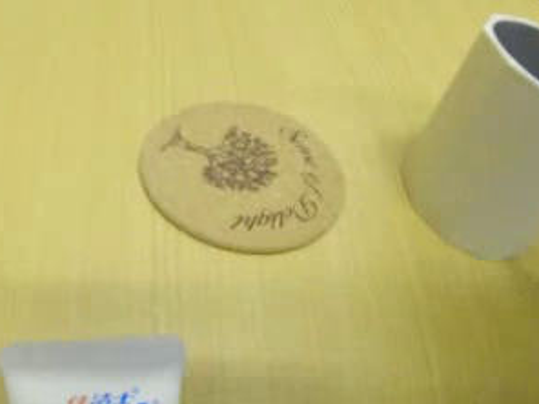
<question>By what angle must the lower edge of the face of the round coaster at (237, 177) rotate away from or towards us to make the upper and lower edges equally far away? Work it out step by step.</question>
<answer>Normal (right, down, forward): (0.25, -0.63, -0.74)
Result: turn it 43 degrees away from us</answer>
